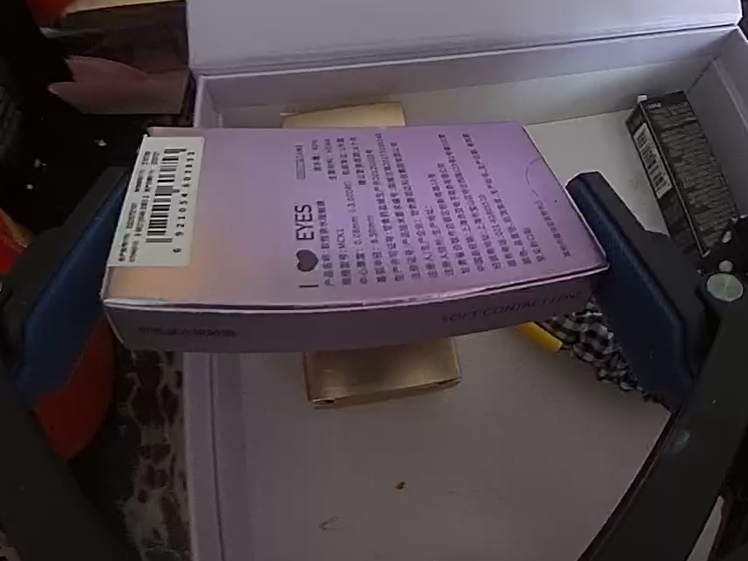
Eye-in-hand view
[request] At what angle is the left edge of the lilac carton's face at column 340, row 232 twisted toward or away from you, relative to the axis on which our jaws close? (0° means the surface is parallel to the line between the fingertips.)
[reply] toward me by 3°
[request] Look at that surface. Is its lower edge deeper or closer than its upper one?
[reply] closer
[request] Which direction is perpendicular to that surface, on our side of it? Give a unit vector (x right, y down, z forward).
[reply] (0.09, -0.60, -0.80)
